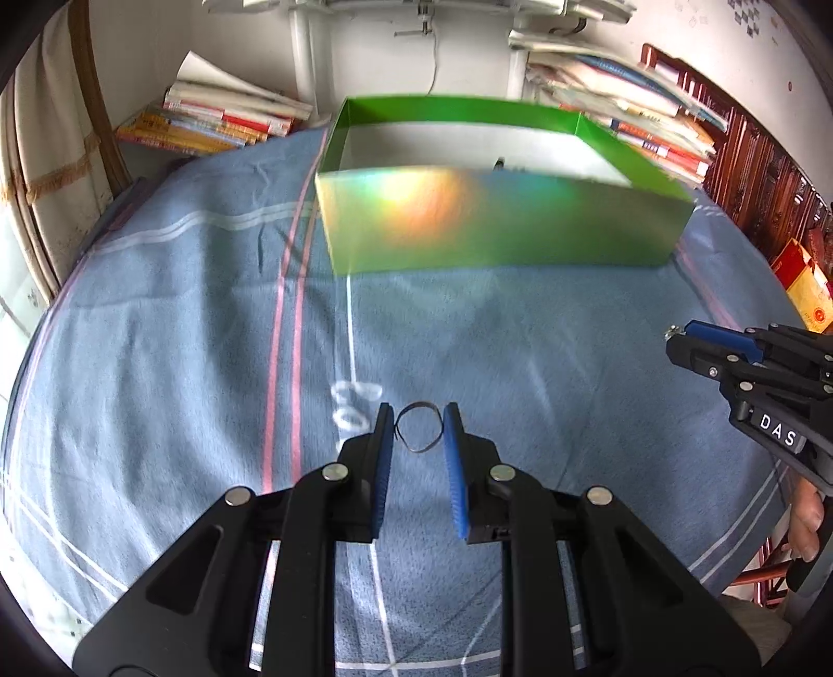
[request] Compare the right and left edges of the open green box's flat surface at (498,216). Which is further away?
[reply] right
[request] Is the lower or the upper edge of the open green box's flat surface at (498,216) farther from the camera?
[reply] lower
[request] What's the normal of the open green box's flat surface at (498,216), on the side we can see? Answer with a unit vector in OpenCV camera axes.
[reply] x=0.11, y=0.83, z=-0.55
